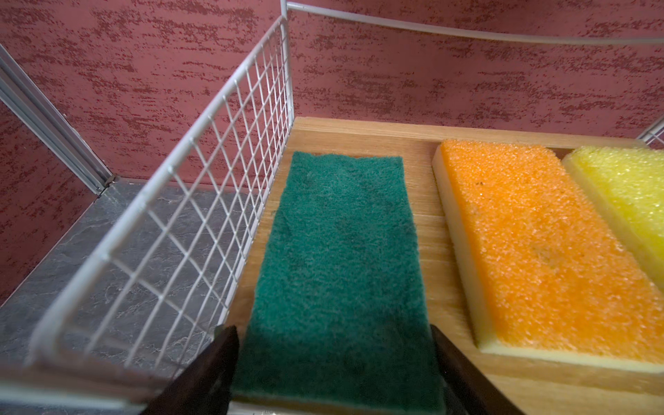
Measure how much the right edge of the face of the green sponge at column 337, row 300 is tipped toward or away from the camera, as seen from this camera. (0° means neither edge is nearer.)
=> 2 degrees away
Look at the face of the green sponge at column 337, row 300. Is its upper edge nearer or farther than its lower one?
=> farther
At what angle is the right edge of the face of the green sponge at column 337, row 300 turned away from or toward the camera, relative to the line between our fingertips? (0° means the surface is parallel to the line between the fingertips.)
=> 0 degrees
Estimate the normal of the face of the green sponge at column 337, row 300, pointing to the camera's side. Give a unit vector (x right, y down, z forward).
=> [0.01, -0.63, -0.77]
